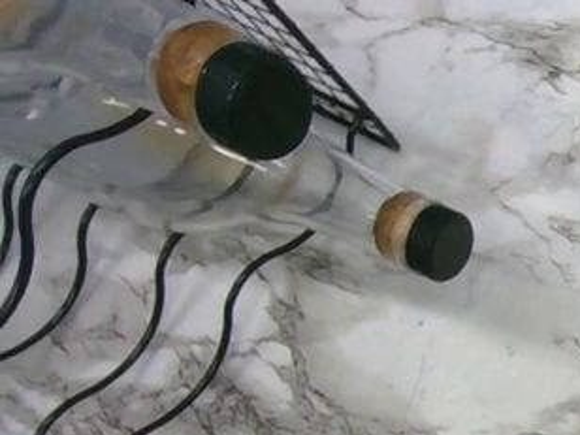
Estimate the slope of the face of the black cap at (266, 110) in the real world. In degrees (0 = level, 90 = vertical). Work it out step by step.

Normal (right, down, forward): x=0.55, y=0.38, z=-0.75
Up: x=-0.47, y=-0.42, z=-0.78
Result: 80 deg

